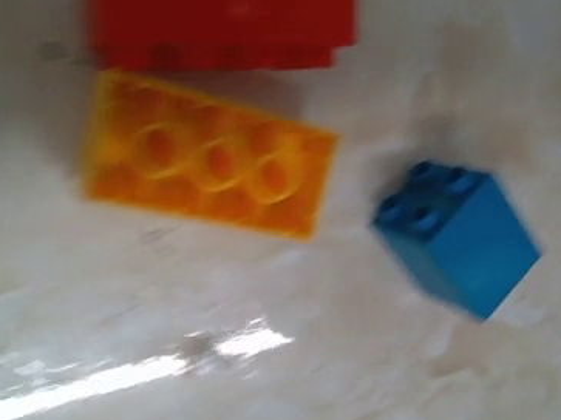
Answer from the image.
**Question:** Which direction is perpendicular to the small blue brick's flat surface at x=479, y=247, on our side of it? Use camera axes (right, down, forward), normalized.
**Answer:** [0.41, 0.16, -0.90]

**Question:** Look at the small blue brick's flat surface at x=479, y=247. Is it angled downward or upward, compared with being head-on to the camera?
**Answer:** downward

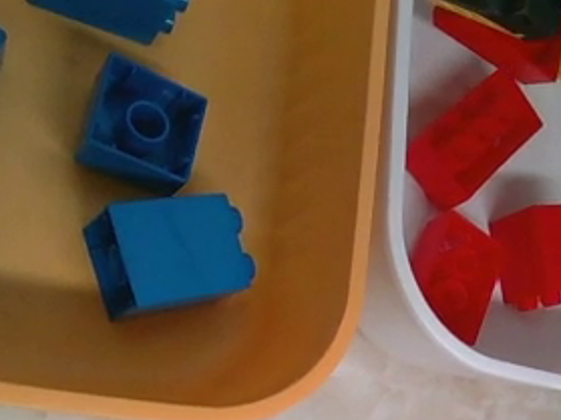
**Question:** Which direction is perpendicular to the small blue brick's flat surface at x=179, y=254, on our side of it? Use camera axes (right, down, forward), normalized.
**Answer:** [0.41, -0.27, -0.87]

